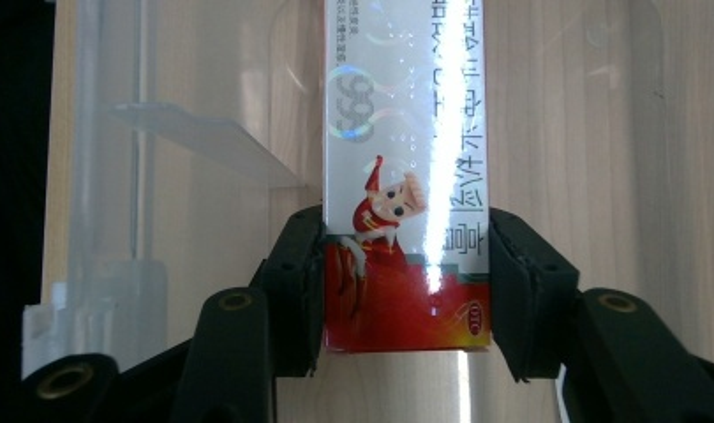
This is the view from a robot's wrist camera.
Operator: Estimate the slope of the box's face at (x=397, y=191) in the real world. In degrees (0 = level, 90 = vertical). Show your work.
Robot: Normal (right, down, forward): x=-0.04, y=-0.05, z=-1.00
Up: x=-0.02, y=-0.05, z=-1.00
Result: 1°
